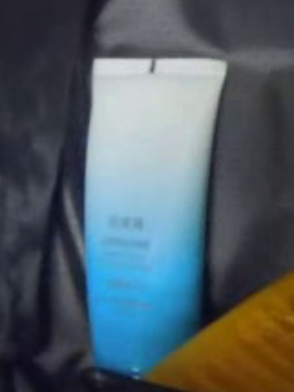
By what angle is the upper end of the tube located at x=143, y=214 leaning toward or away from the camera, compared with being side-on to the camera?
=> away by 5 degrees
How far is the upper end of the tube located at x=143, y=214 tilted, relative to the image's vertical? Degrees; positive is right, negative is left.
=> 3
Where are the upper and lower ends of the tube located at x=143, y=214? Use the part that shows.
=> x=161, y=50 and x=146, y=376
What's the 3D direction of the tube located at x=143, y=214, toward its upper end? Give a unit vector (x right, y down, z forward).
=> (0.09, -0.99, 0.12)
